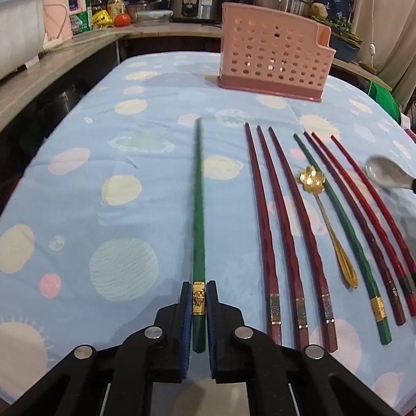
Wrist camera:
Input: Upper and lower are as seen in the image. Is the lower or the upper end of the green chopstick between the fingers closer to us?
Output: The lower end
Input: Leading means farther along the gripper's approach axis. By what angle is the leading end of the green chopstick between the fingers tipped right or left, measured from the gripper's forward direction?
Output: 0°
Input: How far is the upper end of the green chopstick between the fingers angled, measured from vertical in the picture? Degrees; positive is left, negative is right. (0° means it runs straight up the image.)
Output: 0
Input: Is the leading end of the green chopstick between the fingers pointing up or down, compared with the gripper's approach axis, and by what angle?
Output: 36° up
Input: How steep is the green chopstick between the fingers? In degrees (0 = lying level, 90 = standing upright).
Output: 5°
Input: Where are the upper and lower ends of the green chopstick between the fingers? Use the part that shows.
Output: (198, 118) and (199, 353)
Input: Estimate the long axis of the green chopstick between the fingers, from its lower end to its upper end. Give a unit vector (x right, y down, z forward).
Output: [-0.03, -0.73, 0.69]
